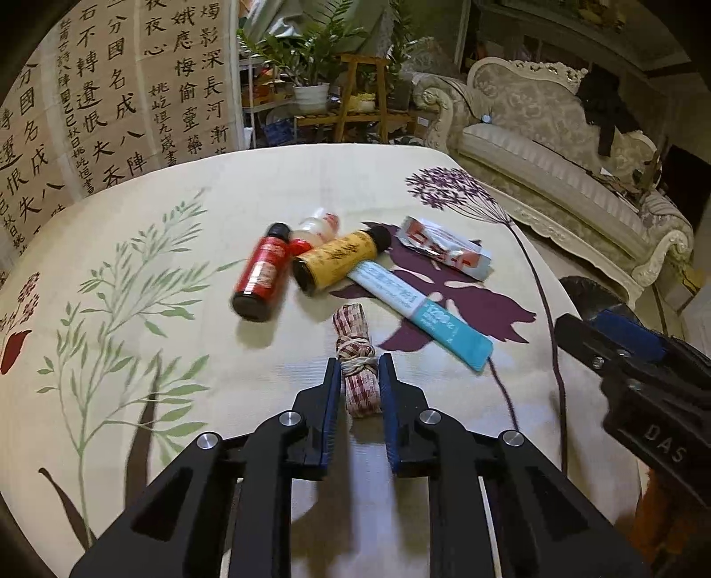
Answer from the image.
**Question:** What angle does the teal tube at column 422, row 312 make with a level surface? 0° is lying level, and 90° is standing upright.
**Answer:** 4 degrees

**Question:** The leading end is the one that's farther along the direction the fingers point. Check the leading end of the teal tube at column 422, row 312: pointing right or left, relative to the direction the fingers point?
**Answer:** left

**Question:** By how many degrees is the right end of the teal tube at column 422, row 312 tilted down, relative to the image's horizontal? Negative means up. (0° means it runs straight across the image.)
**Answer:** 35

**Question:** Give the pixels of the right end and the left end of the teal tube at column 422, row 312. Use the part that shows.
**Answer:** column 490, row 360 and column 353, row 264

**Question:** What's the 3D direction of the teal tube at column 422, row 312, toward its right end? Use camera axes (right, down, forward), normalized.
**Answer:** (0.77, 0.55, -0.34)

